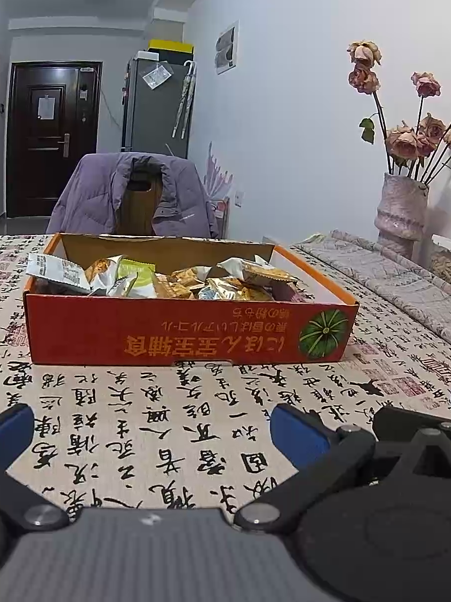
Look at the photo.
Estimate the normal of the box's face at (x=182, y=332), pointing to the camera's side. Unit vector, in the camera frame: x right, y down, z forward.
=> [0.28, 0.45, -0.85]
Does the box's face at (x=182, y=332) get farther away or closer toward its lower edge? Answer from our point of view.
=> farther away
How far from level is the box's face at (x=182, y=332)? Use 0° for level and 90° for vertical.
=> 88°
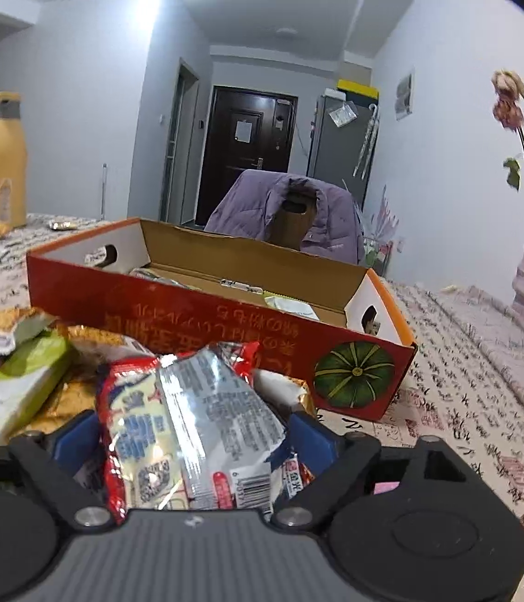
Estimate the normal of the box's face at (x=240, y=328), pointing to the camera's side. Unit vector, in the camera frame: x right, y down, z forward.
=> [-0.15, 0.38, -0.91]
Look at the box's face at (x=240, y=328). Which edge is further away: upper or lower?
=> lower
